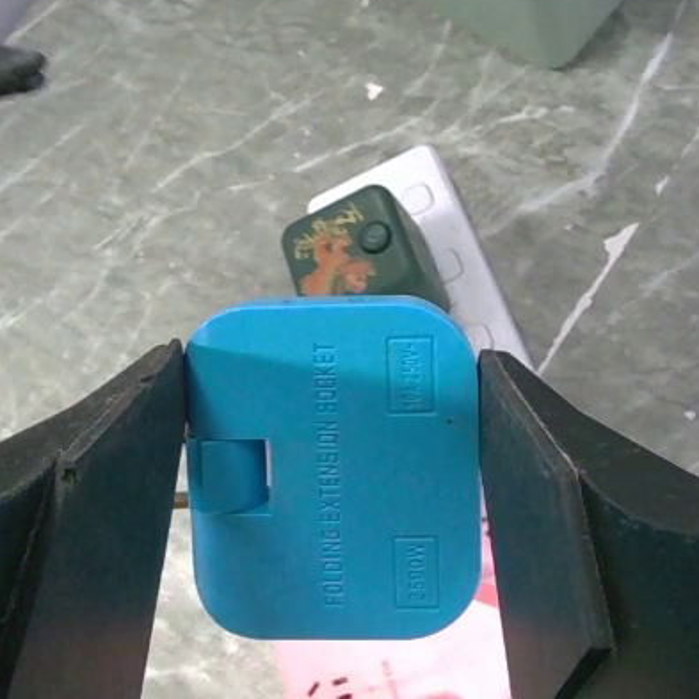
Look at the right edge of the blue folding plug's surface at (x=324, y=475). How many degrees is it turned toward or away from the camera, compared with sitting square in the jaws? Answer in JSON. {"direction": "toward", "degrees": 5}
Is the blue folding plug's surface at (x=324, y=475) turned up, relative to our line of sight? no
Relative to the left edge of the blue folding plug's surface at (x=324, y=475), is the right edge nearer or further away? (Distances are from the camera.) nearer
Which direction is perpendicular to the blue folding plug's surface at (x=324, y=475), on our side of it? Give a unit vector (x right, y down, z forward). x=-0.11, y=0.17, z=-0.98
